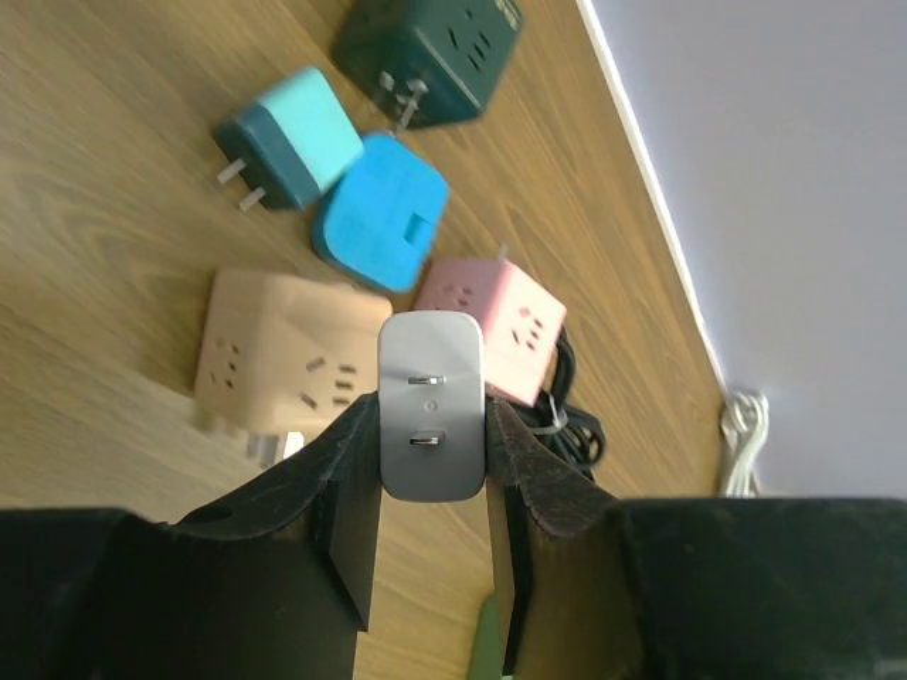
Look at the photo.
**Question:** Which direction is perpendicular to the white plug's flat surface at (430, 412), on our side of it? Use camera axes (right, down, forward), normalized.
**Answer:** (0.02, -0.03, -1.00)

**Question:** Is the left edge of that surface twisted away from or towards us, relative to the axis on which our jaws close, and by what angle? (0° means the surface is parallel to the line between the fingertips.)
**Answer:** 2° towards us

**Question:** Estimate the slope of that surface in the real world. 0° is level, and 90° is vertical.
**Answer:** 45°

